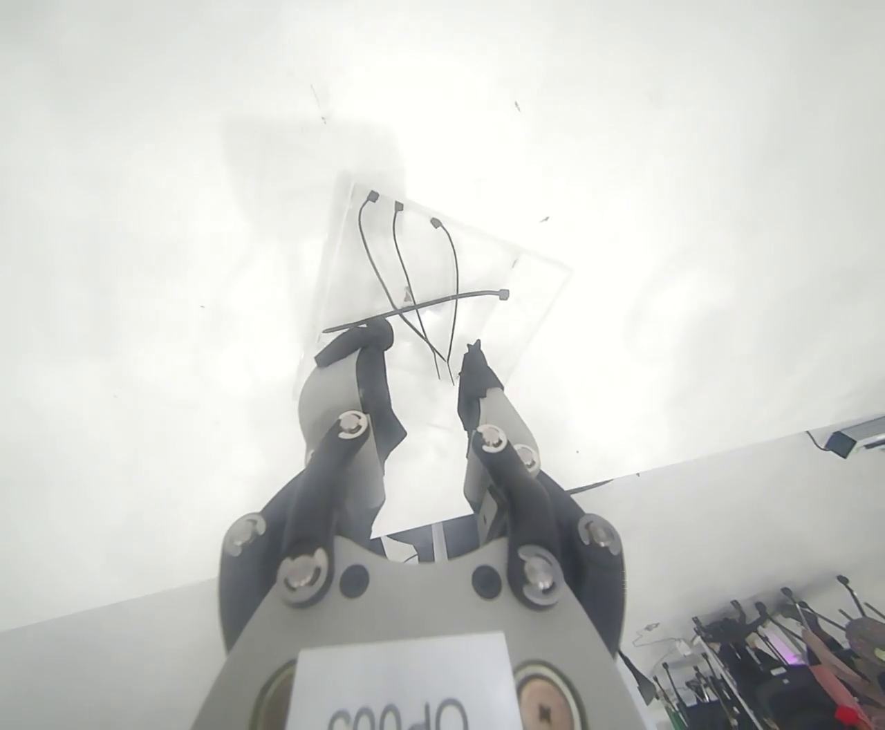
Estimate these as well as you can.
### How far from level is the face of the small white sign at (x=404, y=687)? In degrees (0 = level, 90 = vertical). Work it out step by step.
Normal (right, down, forward): [0.03, -0.85, -0.52]
Up: [0.18, 0.53, -0.83]
Result: 89 deg

